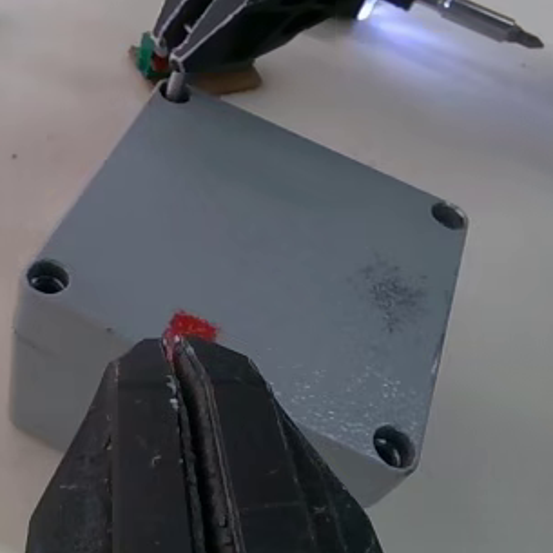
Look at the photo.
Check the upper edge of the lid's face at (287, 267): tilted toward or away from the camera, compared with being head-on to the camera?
Away.

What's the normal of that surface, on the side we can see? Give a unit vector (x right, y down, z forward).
x=0.36, y=-0.59, z=-0.72

